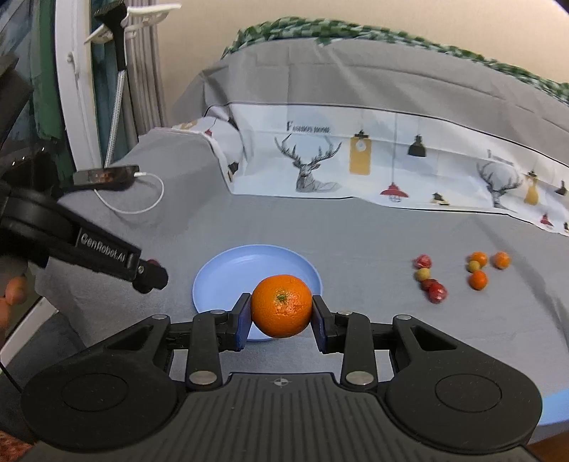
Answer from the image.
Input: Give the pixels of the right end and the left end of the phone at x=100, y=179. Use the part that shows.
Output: x=139, y=176 and x=62, y=183
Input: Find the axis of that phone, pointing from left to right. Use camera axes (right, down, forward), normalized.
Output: [0.99, 0.00, 0.17]
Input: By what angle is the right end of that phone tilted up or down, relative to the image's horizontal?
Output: up by 5°
